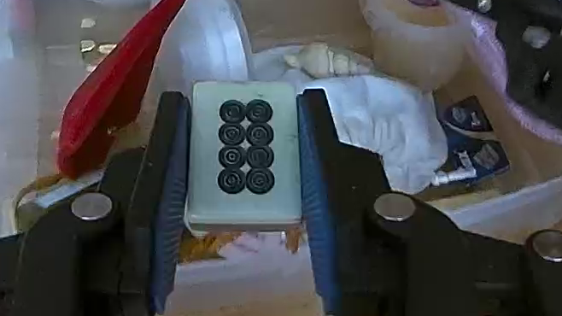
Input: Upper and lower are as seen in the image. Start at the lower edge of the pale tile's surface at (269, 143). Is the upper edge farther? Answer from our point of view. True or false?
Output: True
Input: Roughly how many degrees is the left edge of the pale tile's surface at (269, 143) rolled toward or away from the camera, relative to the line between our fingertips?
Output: 3 degrees toward
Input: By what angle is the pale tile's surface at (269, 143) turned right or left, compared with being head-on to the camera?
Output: 6 degrees right
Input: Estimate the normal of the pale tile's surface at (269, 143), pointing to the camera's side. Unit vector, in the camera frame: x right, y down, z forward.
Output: (0.12, -0.30, -0.95)
